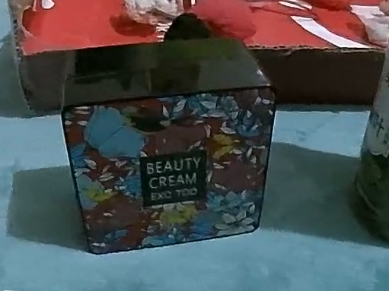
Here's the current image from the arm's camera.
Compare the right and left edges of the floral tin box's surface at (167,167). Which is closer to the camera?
left
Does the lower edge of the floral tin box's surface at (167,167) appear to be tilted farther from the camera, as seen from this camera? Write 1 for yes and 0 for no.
1
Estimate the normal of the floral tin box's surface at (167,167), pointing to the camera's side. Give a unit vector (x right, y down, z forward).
x=0.21, y=0.57, z=-0.79
